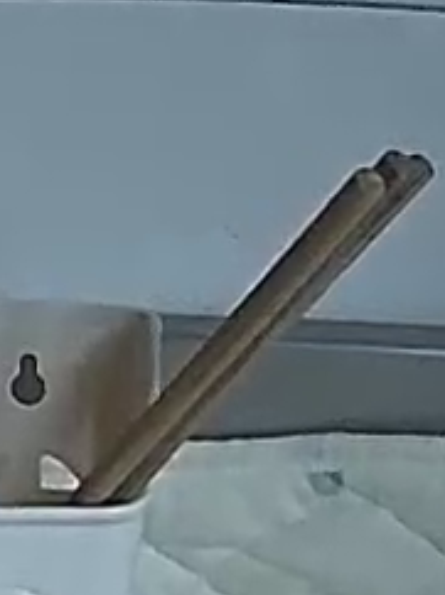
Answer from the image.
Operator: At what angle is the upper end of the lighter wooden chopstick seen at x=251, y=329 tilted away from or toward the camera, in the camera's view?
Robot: 33° toward the camera
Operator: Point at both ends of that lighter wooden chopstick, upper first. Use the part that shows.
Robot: x=413, y=148 and x=85, y=508
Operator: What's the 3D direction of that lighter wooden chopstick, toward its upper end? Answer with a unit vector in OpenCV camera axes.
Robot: [0.57, -0.64, -0.52]
